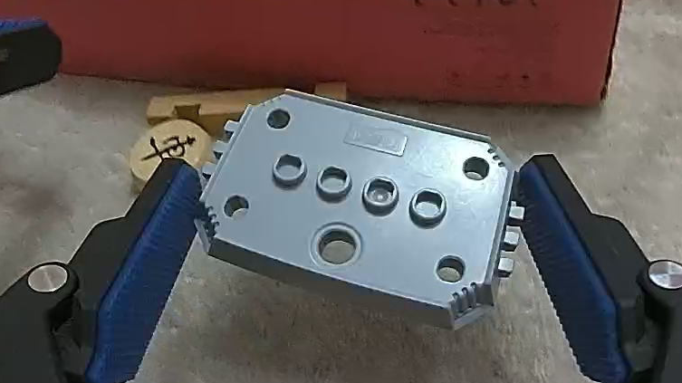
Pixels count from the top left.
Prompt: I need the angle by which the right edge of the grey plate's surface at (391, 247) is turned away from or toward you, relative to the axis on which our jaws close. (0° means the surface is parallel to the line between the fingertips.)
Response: Toward me by 3 degrees.

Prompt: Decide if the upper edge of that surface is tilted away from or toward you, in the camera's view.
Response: Away from me.

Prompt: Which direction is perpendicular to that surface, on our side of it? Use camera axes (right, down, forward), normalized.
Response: (-0.07, -0.44, -0.89)

